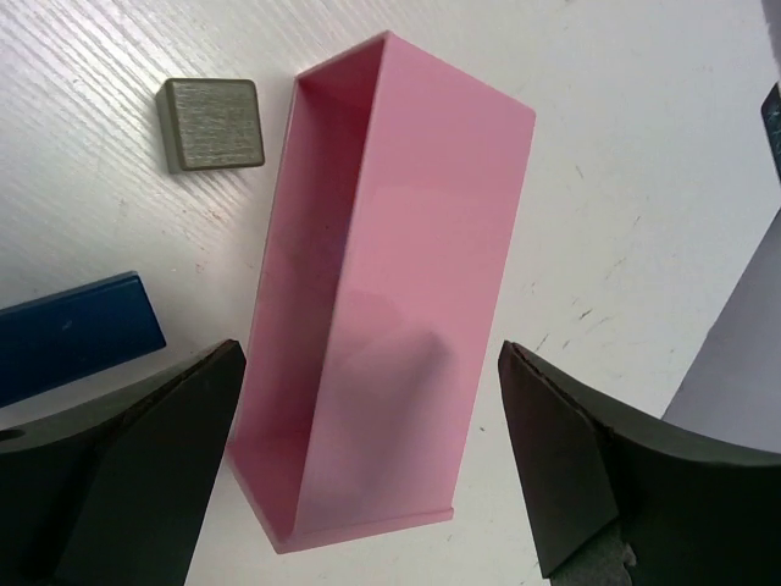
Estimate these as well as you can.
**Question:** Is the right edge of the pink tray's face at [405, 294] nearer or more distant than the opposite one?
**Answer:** more distant

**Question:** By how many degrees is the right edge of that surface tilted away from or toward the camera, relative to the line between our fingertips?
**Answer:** 32° away

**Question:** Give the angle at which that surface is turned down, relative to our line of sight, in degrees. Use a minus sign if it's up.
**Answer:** 13

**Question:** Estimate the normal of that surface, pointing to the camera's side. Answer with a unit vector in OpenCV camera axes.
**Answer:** x=0.53, y=0.18, z=-0.83

